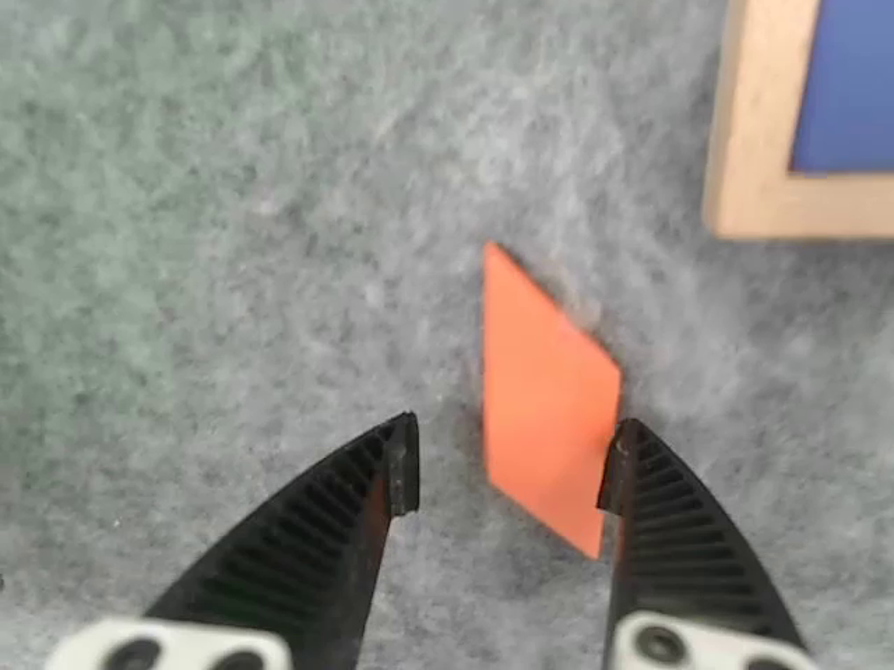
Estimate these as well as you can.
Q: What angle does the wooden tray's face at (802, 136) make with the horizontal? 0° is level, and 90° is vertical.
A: 2°
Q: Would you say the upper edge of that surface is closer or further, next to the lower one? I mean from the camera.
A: Closer
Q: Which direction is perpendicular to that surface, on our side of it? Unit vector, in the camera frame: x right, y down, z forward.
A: [-0.07, 0.42, -0.91]
